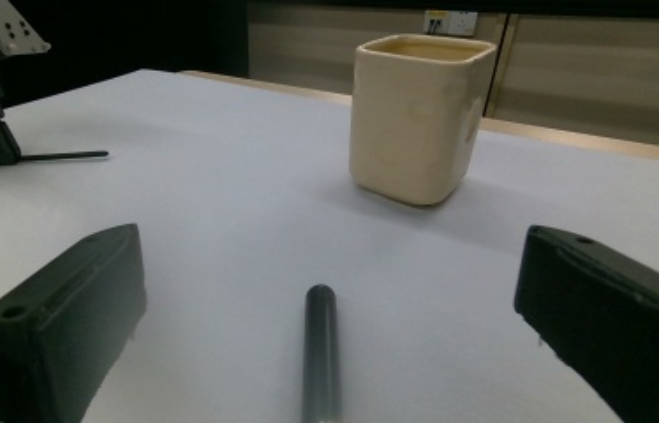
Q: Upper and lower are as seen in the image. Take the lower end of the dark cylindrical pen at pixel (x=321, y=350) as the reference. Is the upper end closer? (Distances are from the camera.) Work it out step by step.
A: Ends: upper (x=319, y=286); lower (x=323, y=422)
Axis, lower to upper (right, down, forward): (-0.04, -0.57, 0.82)
Result: nope
